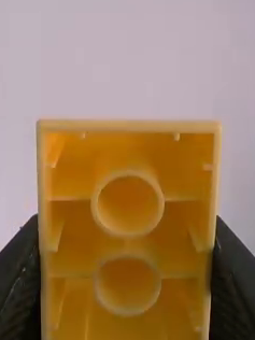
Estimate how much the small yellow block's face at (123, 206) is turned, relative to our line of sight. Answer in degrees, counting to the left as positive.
0
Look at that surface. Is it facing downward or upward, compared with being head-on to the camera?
Down
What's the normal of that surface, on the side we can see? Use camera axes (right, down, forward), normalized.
[0.00, 0.22, -0.98]
